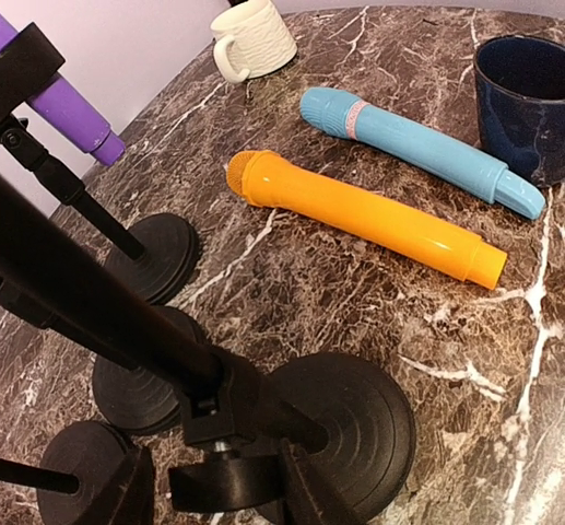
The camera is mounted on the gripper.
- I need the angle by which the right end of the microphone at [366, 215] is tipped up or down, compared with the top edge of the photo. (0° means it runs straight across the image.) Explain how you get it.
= Ends: right [500, 274]; left [228, 166]
Result: down by 22 degrees
